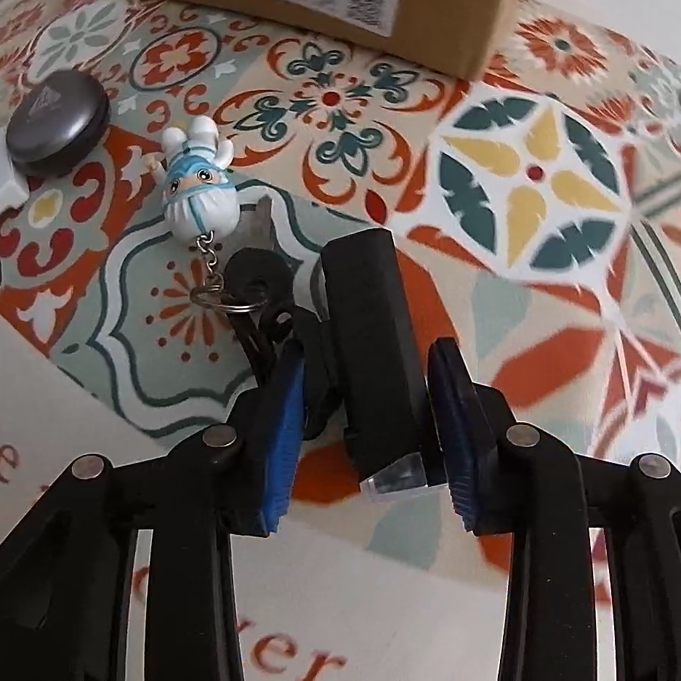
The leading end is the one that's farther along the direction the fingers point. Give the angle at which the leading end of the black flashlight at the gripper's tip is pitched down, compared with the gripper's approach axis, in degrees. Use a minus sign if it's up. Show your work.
Ends: upper (x=353, y=232); lower (x=403, y=493)
Axis, lower to upper (right, down, forward): (-0.15, -0.94, 0.29)
Fingers: (0.06, -0.47, 0.88)
Result: -45
